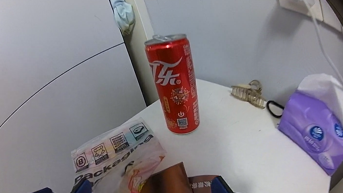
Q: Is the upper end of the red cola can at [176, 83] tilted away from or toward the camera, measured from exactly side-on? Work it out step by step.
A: Ends: upper [164, 33]; lower [184, 133]
Axis, lower to upper (right, down, forward): (-0.17, -0.86, -0.49)
Result: Toward.
